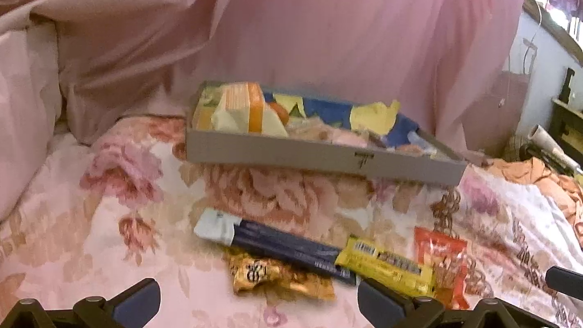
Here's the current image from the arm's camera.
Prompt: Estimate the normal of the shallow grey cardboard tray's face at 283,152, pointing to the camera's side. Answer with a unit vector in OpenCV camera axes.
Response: [0.16, 0.51, -0.85]

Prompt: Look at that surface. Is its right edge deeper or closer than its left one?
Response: deeper

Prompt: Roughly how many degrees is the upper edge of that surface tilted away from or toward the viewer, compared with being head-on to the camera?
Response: toward by 29°

